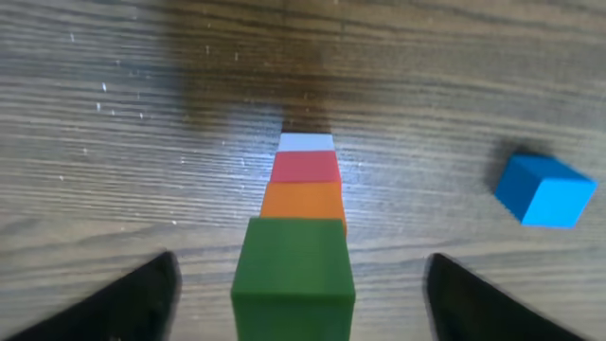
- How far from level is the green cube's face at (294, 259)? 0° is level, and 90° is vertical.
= 90°
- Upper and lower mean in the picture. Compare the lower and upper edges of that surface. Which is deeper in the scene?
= upper
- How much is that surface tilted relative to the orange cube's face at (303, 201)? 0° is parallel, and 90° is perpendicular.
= 2°
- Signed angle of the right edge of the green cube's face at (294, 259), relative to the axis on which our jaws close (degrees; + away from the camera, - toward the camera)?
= -1
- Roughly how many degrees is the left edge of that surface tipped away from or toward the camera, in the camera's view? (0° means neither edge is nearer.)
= 2° away
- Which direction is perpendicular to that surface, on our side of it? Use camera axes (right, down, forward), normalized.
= [0.00, -0.89, -0.46]
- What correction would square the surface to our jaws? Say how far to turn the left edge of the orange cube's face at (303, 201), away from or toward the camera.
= 0°
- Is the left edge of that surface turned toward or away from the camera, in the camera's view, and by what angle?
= 1° toward
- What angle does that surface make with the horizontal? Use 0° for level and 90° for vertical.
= 88°
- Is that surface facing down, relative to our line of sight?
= no
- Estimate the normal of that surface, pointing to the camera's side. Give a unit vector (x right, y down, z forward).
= [0.01, -0.87, -0.49]
